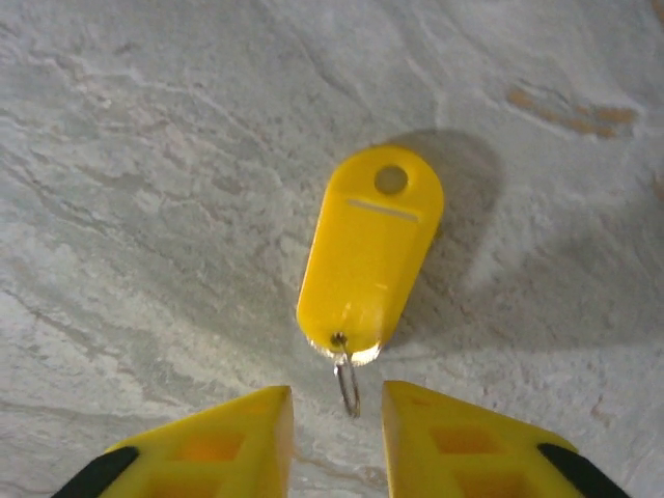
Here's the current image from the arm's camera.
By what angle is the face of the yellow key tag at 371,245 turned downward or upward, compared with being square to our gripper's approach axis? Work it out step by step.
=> Normal (right, down, forward): (-0.03, 0.46, -0.89)
Fingers: (0.00, -0.42, 0.91)
Result: Down by 2 degrees.
